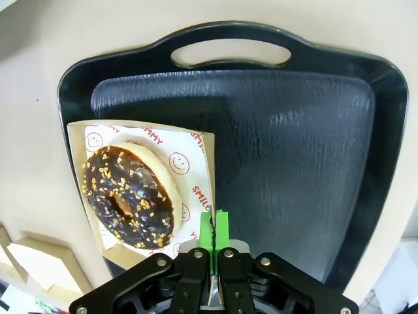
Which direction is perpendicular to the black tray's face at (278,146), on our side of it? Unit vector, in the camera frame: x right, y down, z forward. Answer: (-0.11, 0.39, -0.91)
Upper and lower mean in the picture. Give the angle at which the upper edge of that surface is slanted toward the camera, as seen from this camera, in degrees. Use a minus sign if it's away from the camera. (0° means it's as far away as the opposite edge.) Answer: 21
